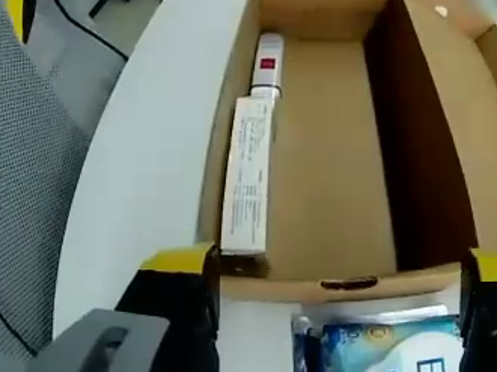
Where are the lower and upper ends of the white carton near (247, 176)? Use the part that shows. (242, 255) and (255, 96)
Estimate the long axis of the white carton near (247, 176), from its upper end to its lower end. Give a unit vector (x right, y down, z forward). x=-0.08, y=0.91, z=-0.41
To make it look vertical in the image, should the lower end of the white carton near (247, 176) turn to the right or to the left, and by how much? turn it right by 5°
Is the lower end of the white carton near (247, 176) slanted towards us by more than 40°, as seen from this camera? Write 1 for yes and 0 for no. 0
